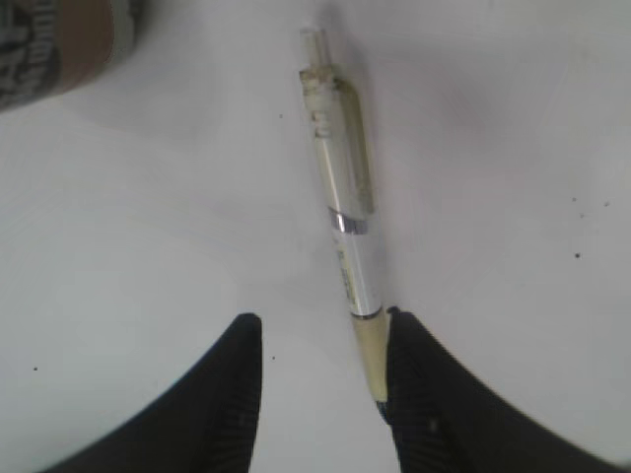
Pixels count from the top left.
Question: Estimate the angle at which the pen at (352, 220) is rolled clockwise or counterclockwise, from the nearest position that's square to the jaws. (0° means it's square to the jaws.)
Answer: 11 degrees CCW

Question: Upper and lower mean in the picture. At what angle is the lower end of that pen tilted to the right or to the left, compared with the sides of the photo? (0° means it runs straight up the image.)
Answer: 9 degrees right

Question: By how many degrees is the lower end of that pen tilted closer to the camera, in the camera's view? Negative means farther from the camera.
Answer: -26

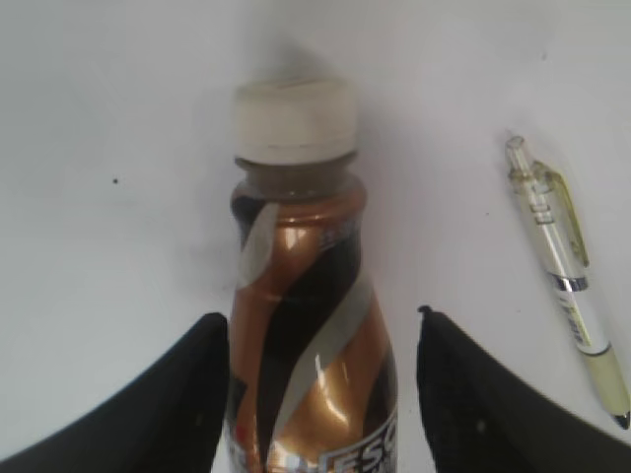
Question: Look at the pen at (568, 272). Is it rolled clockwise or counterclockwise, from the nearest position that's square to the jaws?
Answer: CCW

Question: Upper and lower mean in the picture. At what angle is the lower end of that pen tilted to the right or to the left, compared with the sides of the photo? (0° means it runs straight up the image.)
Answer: 19 degrees right

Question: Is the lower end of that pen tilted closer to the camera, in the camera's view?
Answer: nope

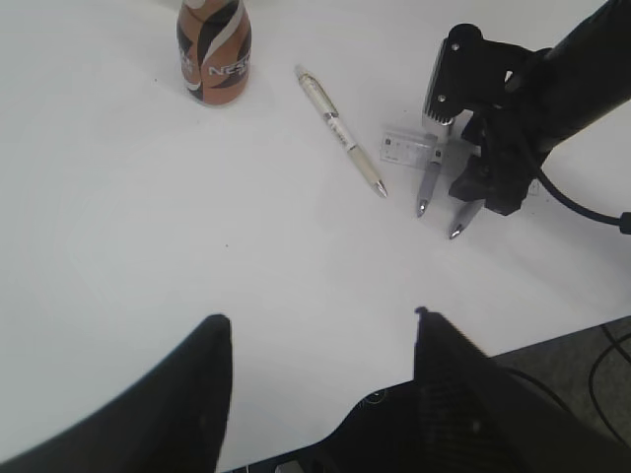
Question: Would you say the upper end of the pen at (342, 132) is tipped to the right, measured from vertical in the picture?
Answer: nope

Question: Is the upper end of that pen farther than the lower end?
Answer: yep

